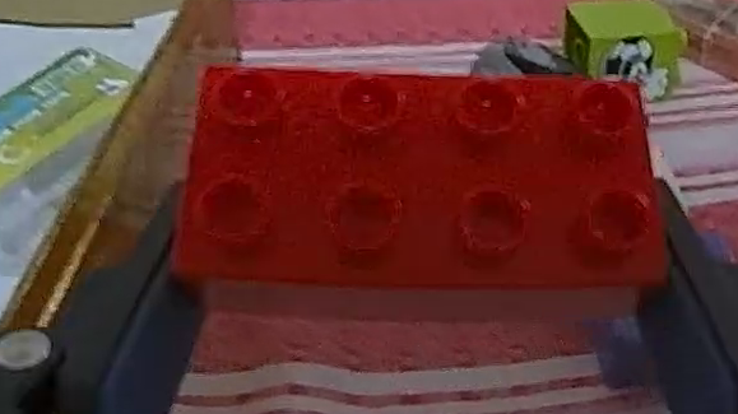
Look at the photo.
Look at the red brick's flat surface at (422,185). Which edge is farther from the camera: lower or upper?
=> Upper
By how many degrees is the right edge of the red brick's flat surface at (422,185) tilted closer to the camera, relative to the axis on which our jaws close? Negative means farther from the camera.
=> -5
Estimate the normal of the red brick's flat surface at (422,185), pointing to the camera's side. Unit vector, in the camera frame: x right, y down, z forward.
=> x=0.04, y=-0.28, z=-0.96
